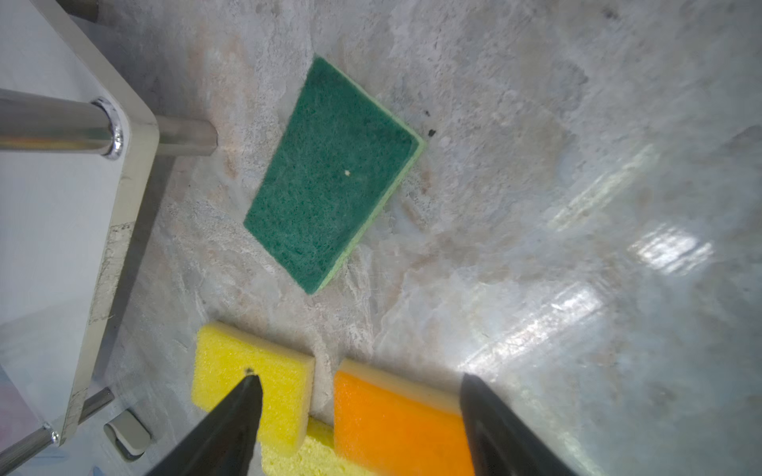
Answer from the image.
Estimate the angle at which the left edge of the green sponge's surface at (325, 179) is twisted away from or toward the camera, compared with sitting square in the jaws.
24 deg away.

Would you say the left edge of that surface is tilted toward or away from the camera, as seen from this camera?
Away.

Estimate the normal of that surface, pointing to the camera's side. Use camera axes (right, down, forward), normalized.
(-0.34, 0.28, -0.90)

